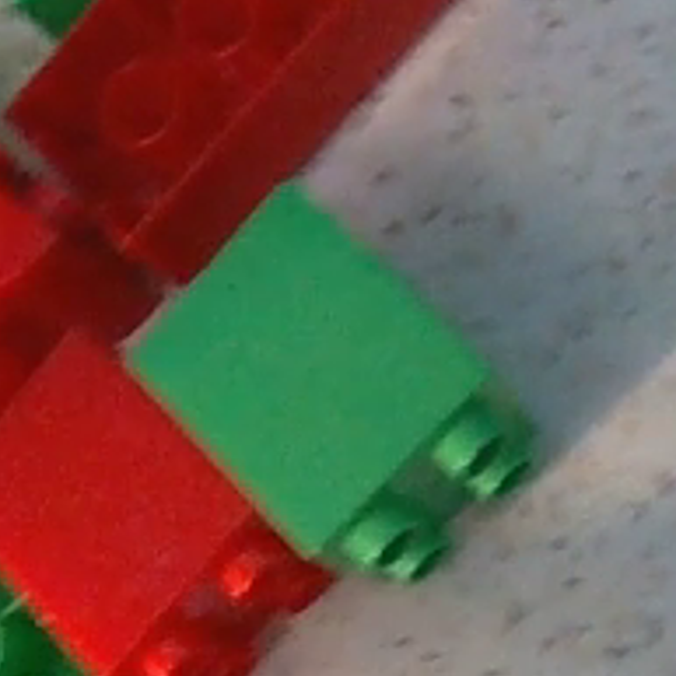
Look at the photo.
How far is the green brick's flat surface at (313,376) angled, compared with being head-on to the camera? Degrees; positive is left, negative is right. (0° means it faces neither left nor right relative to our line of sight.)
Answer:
20
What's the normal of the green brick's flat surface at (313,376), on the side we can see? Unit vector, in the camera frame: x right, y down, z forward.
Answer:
[-0.32, -0.27, -0.91]
